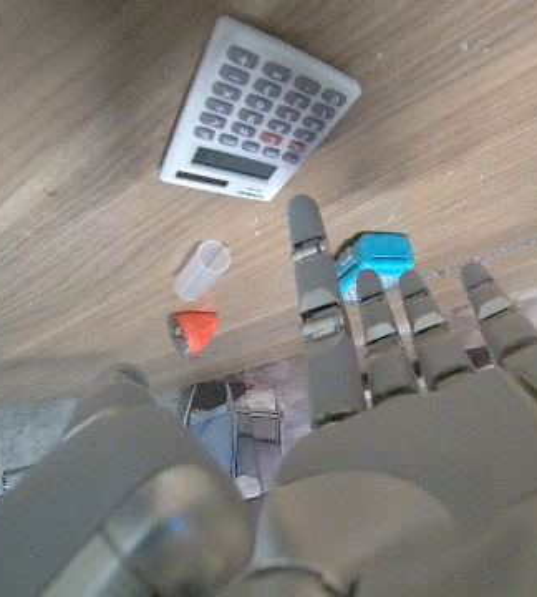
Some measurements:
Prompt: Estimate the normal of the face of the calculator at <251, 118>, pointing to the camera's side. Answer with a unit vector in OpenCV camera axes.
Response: (0.12, 0.96, -0.27)

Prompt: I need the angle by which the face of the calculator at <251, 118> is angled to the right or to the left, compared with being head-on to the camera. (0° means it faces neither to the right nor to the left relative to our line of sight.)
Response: to the right by 6 degrees

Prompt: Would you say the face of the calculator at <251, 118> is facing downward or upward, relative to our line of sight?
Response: downward

